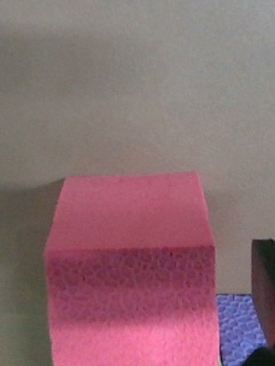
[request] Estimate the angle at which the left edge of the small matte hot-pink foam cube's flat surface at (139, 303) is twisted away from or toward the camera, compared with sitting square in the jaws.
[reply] away from the camera by 1 degree
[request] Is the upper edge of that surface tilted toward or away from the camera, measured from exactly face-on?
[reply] toward the camera
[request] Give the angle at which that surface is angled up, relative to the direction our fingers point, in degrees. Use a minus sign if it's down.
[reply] -6
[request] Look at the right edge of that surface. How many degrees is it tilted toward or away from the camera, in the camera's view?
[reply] toward the camera by 2 degrees
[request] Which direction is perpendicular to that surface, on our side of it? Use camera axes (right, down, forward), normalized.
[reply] [-0.03, 0.42, -0.91]
